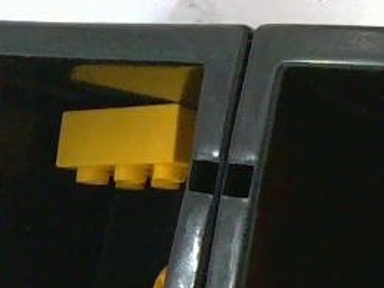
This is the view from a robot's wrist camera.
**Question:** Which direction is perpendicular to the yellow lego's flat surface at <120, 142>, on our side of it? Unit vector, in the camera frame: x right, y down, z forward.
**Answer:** x=-0.65, y=-0.13, z=-0.75

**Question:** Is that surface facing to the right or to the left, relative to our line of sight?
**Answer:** To the left

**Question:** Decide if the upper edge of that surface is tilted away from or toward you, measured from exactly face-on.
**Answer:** Away from me

